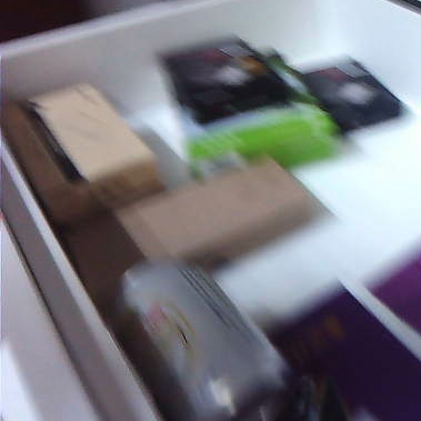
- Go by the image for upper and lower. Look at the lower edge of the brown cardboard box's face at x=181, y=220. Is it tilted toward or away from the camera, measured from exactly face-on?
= toward
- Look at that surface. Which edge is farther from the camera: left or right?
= the left edge
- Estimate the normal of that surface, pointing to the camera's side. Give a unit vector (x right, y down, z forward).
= [-0.19, -0.72, -0.67]
